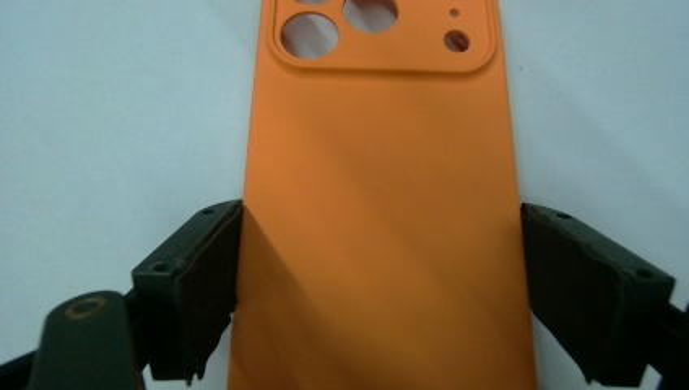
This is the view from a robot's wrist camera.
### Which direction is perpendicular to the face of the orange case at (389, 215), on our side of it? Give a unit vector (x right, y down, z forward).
[-0.01, -0.20, -0.98]

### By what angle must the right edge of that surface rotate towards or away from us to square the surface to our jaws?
turn it 1 deg away from us

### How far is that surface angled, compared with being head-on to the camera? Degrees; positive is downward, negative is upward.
-8

